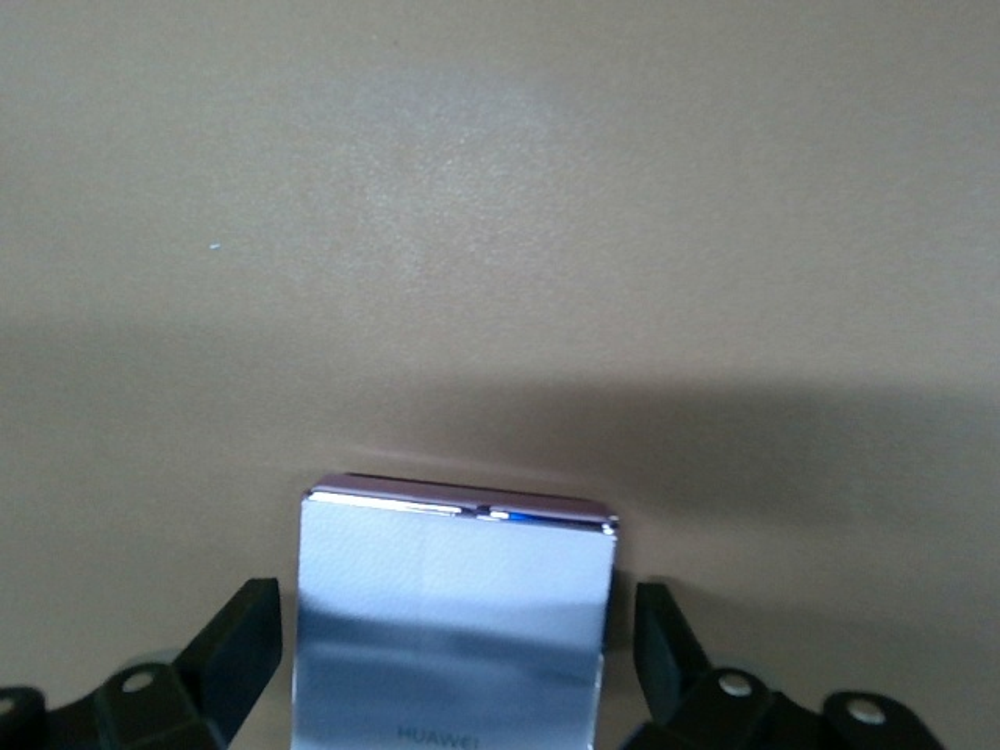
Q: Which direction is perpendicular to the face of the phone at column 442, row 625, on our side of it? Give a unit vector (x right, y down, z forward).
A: [-0.08, 0.07, -0.99]
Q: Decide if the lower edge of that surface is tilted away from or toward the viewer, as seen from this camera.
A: Away.
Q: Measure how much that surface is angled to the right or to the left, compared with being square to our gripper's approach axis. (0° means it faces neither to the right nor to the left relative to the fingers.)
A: 5 deg left.
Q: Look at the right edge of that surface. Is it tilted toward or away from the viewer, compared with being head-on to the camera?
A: Toward.
